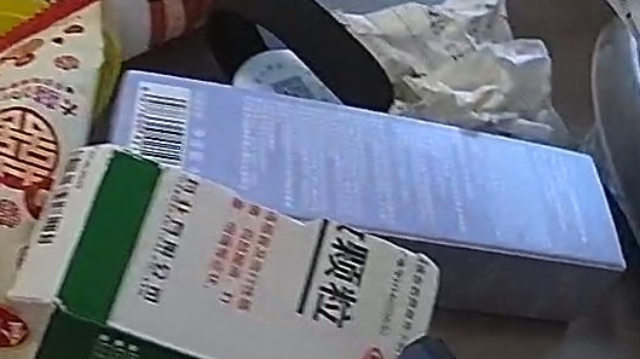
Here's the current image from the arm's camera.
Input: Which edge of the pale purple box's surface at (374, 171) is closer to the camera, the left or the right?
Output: left
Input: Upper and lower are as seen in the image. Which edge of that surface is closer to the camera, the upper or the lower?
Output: lower
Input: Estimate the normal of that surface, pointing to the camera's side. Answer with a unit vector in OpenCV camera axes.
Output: x=0.29, y=-0.62, z=-0.73
